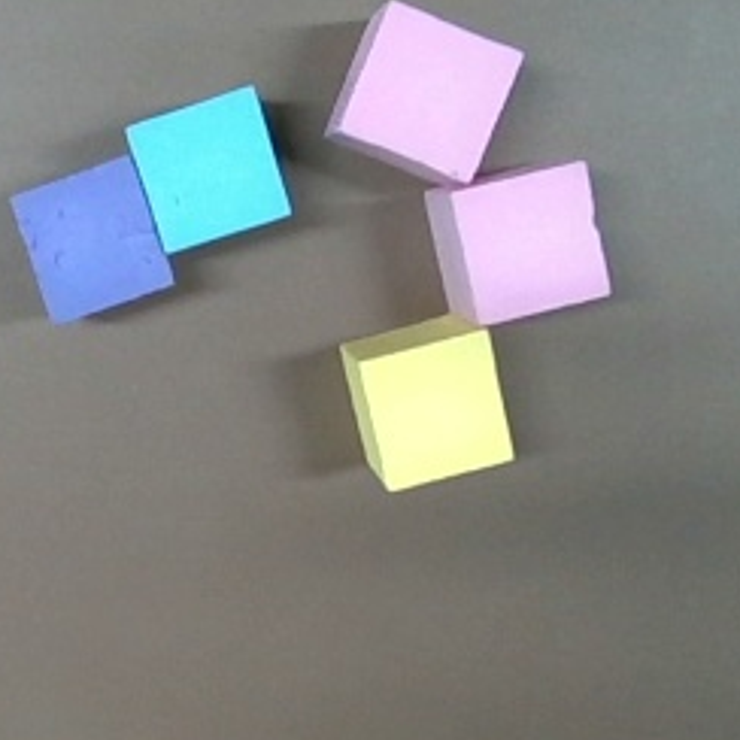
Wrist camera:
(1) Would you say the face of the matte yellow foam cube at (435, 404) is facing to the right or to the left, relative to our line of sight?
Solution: To the right.
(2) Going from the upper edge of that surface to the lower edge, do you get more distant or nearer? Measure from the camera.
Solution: More distant.
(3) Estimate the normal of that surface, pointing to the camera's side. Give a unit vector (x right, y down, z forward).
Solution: (0.16, 0.13, -0.98)
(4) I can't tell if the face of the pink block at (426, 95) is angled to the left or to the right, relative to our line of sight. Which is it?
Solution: To the right.
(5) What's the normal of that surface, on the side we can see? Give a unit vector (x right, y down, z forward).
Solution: (0.16, 0.16, -0.97)
